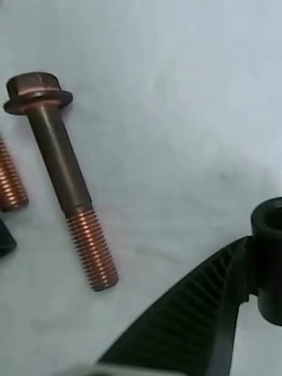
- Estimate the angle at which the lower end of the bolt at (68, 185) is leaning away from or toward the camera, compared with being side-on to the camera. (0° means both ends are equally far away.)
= toward the camera by 4°
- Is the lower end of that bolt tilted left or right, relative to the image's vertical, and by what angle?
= right by 20°
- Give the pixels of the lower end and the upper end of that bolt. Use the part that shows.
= (106, 288) and (28, 73)
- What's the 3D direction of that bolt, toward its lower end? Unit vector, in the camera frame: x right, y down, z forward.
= (0.31, 0.95, -0.01)
